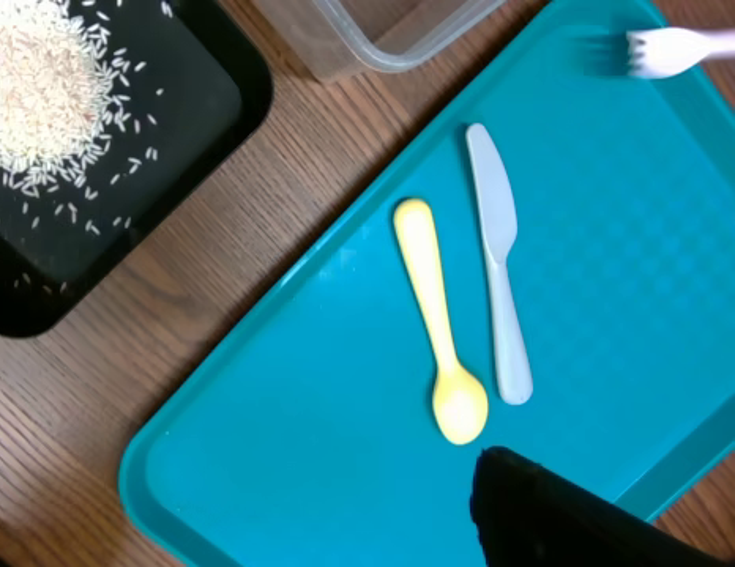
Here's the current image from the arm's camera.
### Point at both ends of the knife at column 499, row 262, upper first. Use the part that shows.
column 484, row 122 and column 514, row 404

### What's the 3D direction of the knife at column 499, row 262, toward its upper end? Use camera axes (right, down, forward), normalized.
(-0.15, -0.96, -0.24)

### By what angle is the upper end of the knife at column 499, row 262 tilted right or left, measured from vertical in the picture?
Left by 6°

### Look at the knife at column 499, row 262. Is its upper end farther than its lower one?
No

